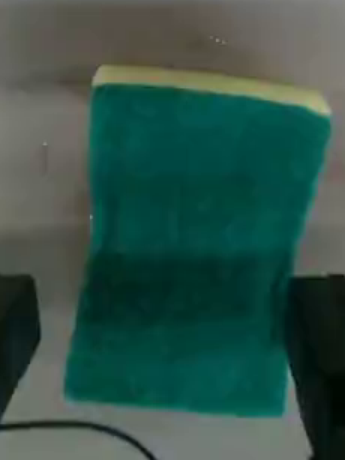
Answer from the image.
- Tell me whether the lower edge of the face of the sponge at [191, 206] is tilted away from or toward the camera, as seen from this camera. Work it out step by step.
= Normal (right, down, forward): [-0.02, 0.47, -0.88]
Result: Away
